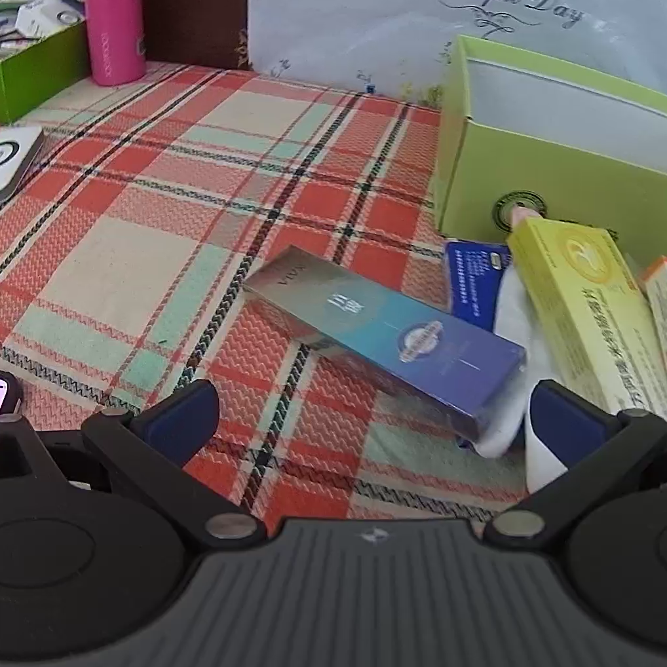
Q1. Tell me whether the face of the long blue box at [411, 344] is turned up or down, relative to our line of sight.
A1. up

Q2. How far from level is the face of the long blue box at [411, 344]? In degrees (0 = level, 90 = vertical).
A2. 17°

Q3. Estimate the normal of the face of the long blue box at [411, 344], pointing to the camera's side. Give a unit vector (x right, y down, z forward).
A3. (-0.23, -0.57, -0.79)

